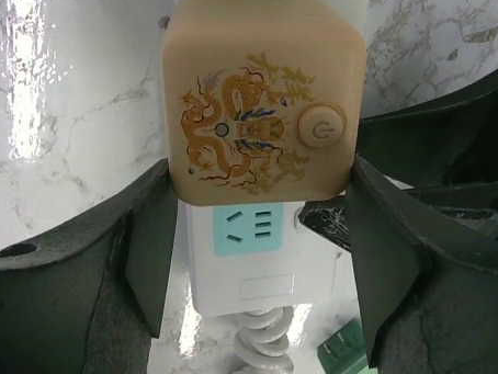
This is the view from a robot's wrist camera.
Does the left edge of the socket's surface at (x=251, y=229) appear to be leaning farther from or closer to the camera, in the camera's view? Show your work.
Normal (right, down, forward): [0.16, 0.56, -0.81]
Result: Closer to the camera.

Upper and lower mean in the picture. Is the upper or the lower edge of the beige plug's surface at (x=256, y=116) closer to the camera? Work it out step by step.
Normal (right, down, forward): [0.10, 0.51, -0.85]
Result: The upper edge.

